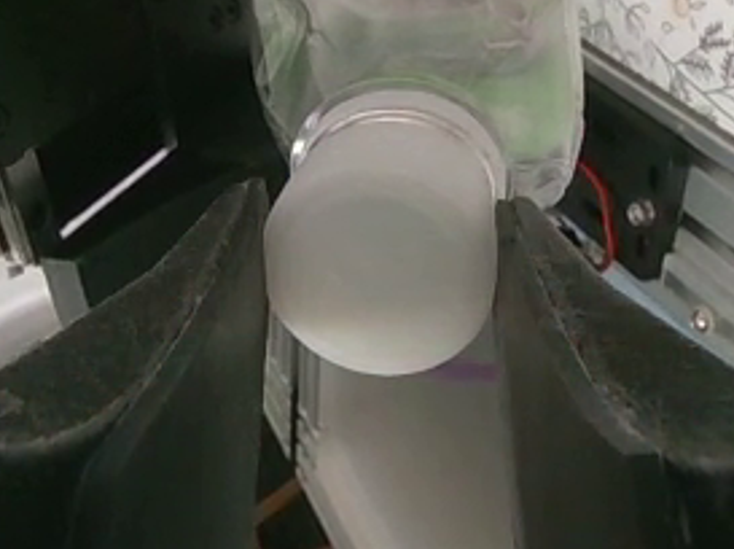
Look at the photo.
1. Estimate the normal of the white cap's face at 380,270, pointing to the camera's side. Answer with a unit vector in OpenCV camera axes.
[-0.07, 0.51, -0.86]
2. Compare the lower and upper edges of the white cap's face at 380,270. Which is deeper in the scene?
Lower
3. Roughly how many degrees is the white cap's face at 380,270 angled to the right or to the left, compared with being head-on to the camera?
4° left
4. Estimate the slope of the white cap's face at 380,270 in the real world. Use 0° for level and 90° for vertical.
62°
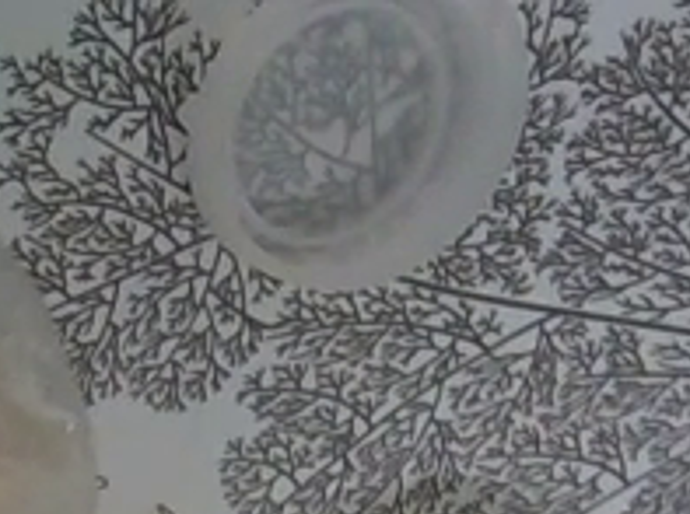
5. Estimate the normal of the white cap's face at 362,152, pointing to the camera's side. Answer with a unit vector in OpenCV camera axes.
[0.43, 0.15, -0.89]
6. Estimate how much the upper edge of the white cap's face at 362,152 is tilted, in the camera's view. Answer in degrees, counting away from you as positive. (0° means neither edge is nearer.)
-6
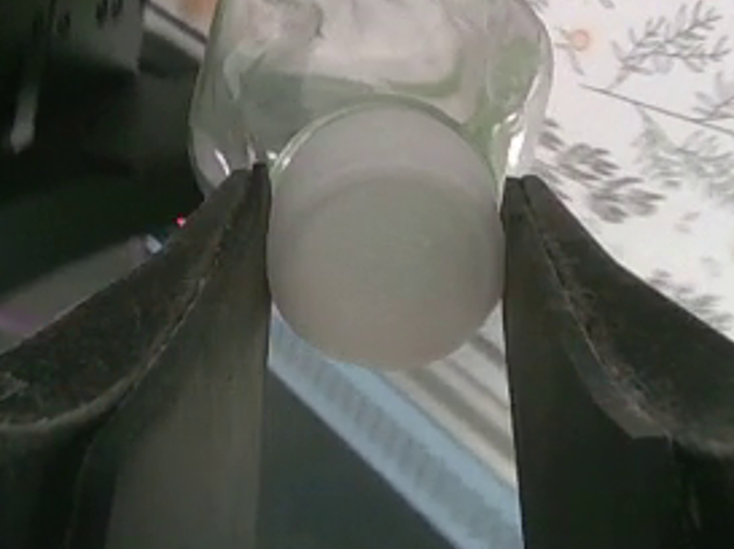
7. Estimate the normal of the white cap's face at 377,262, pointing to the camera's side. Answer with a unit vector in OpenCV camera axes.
[0.01, 0.46, -0.89]
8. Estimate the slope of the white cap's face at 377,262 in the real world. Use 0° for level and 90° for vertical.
50°
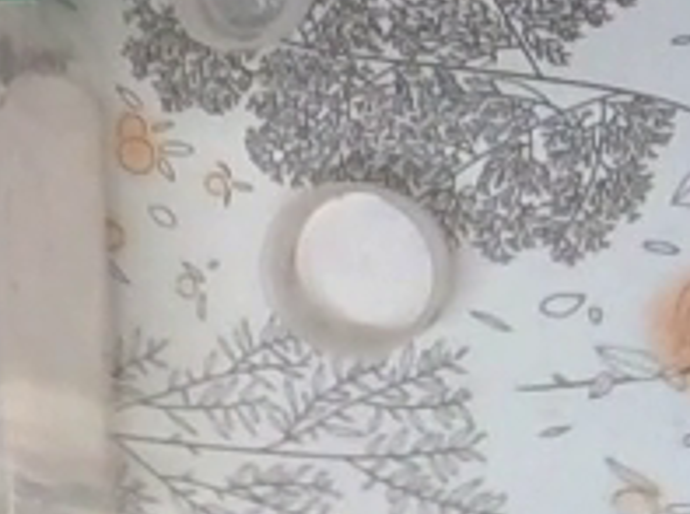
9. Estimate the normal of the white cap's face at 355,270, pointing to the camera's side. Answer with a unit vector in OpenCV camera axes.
[-0.44, 0.12, -0.89]
